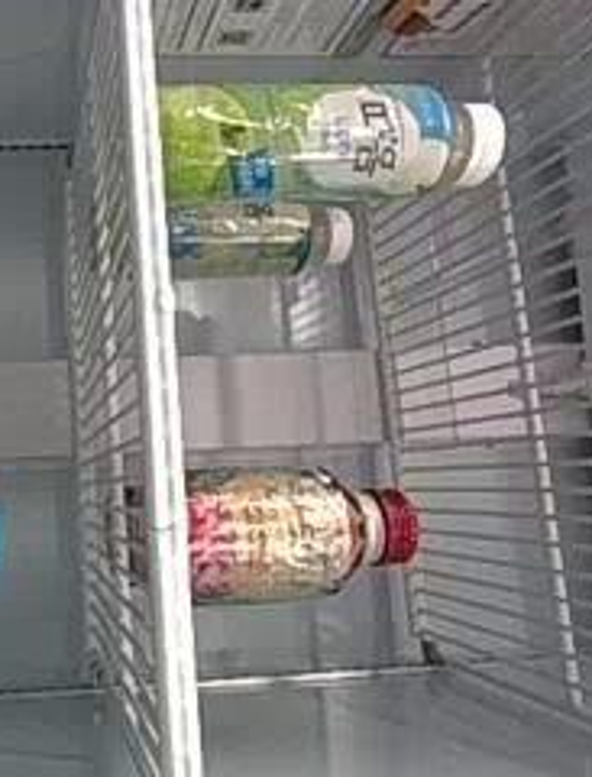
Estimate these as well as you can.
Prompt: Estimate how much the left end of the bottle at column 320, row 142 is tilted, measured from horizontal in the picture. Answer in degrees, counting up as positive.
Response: -4

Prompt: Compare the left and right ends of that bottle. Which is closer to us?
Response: Left.

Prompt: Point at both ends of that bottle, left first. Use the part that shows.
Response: column 159, row 152 and column 507, row 131

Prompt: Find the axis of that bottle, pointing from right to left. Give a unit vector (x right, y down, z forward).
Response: [-0.92, 0.09, -0.37]

